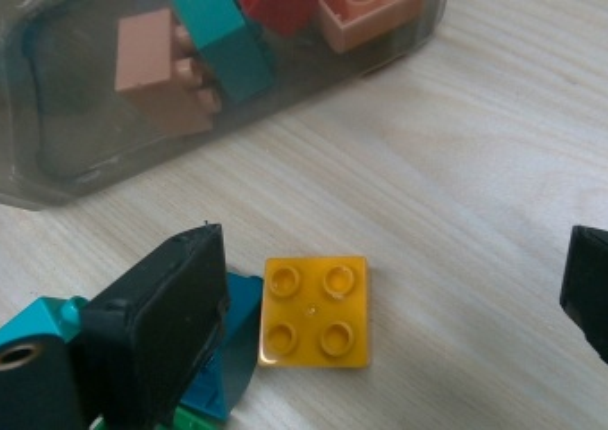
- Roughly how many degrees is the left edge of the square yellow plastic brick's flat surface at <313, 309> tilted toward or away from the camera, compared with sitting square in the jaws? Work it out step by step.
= Normal (right, down, forward): [-0.20, -0.34, -0.92]
Line between the fingertips: [0.99, 0.01, -0.13]
Result: Away from the camera by 5 deg
